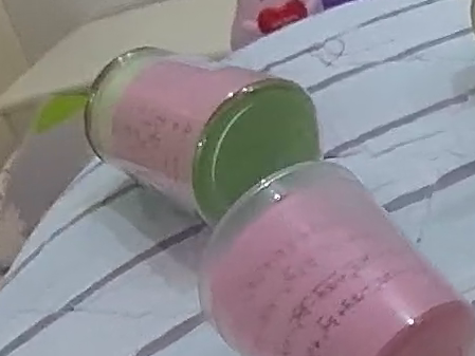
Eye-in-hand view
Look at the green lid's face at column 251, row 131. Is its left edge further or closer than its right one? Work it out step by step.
Normal (right, down, forward): x=0.51, y=0.26, z=-0.82
Result: closer
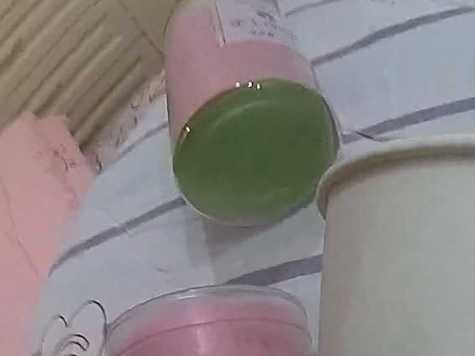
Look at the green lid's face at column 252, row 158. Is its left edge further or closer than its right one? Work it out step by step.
Normal (right, down, forward): x=0.14, y=0.61, z=-0.78
Result: closer
